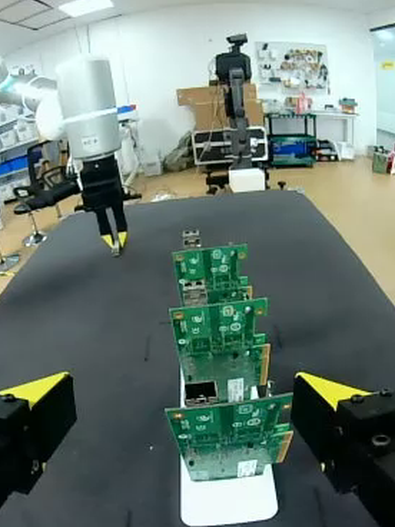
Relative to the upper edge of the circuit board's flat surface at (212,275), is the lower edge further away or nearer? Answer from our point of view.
further away
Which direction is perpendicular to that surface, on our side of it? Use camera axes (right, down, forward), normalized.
(0.01, 0.53, -0.85)
